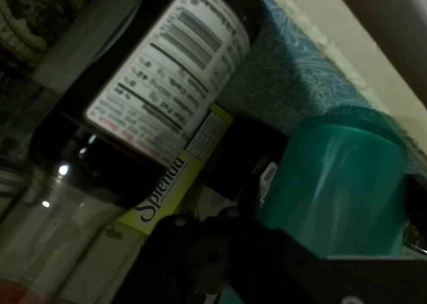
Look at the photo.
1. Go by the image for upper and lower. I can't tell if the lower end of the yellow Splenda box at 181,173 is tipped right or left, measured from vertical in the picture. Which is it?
left
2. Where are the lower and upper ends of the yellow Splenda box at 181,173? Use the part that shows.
131,242 and 227,112
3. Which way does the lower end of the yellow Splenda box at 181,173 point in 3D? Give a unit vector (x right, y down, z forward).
x=-0.58, y=0.81, z=-0.03
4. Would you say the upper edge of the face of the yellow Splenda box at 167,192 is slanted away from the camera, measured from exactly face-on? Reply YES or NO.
NO
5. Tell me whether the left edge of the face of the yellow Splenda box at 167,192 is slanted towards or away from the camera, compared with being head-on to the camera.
towards
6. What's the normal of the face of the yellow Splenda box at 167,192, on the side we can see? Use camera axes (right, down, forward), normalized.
x=0.38, y=0.27, z=-0.89
